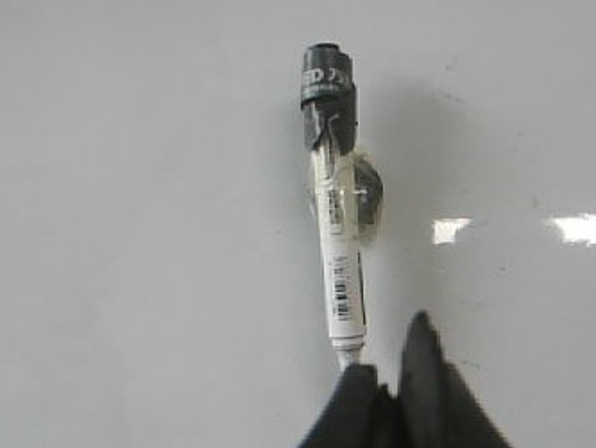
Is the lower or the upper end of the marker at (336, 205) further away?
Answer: lower
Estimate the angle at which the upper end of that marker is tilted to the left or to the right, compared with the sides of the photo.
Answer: 5° left
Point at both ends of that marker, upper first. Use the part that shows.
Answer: (322, 43) and (350, 365)
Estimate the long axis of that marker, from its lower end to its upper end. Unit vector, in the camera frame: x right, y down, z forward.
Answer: [-0.10, -0.94, -0.34]
